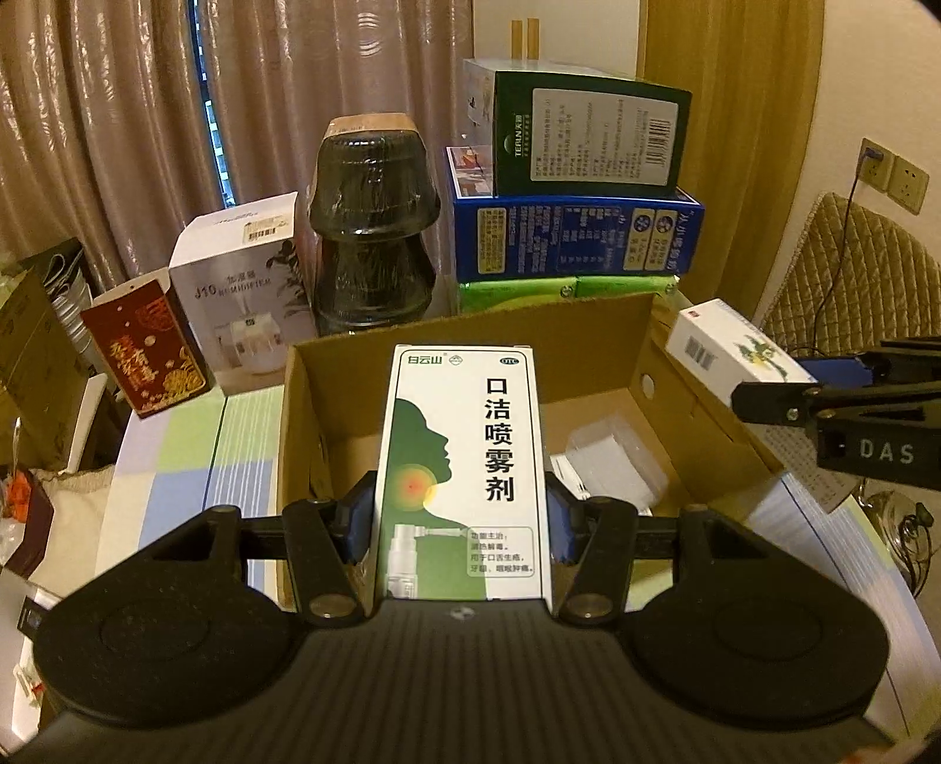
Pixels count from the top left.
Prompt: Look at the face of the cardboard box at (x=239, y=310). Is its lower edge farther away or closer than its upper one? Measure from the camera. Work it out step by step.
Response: Normal (right, down, forward): x=0.32, y=0.68, z=-0.66
Result: farther away

